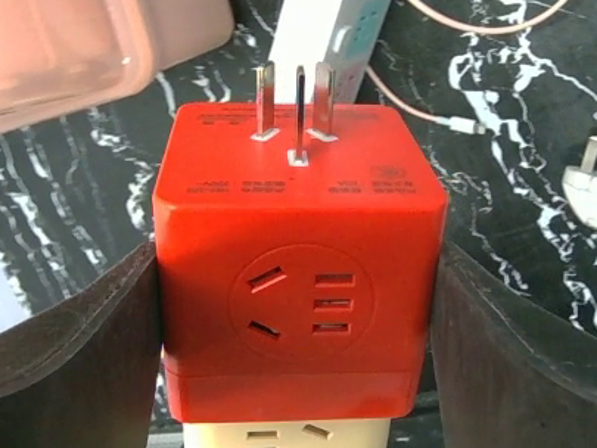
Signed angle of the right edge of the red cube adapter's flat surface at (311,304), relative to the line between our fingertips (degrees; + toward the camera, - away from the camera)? -3
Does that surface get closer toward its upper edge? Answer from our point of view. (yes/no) Yes
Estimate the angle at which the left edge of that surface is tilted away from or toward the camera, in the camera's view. Toward by 5 deg
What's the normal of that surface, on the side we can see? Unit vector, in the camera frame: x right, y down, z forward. [0.06, 0.51, -0.86]
